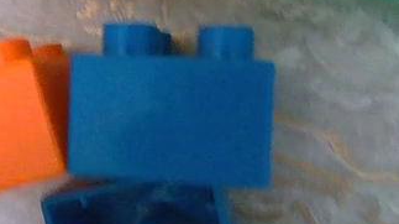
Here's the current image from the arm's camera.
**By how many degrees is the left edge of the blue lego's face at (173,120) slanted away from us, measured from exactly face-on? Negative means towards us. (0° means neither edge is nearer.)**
8

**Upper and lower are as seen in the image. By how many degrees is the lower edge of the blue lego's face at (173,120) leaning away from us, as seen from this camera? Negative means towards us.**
6

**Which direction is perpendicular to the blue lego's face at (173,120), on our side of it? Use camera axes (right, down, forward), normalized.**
x=-0.08, y=0.09, z=-0.99

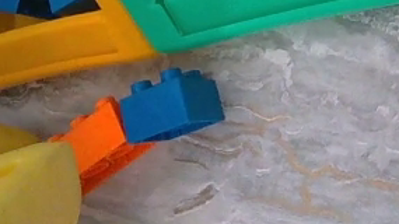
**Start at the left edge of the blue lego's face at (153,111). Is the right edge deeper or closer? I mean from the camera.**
closer

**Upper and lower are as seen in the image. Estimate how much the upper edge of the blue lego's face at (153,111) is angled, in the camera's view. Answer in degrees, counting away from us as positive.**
-1

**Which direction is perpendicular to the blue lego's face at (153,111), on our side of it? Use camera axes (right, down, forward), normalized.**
x=-0.50, y=0.02, z=-0.87

